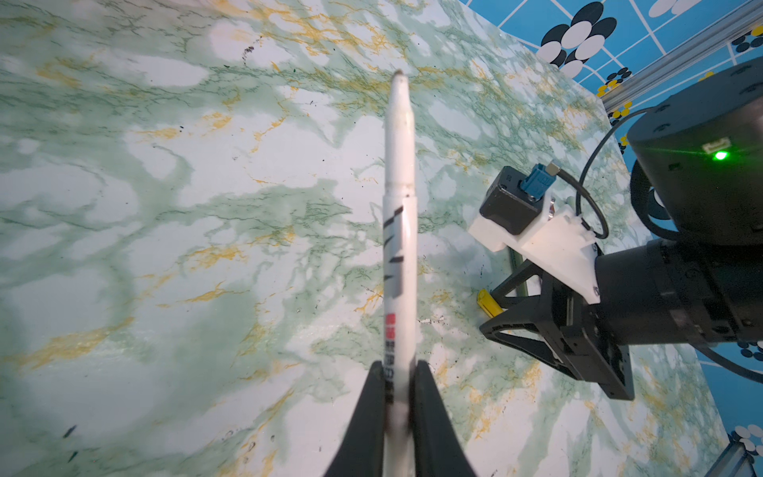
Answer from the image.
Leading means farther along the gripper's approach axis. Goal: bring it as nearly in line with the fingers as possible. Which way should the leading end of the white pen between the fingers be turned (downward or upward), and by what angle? Turn it down by 69°
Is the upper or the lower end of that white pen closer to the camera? Upper
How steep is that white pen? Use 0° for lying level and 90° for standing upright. 24°
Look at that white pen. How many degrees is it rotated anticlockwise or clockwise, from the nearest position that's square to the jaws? Clockwise by 1°
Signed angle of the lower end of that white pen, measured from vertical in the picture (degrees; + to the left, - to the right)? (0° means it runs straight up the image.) 1
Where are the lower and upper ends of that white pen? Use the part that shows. 397,476 and 401,70
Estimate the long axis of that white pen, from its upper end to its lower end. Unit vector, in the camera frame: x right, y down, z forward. [0.00, 0.99, 0.16]
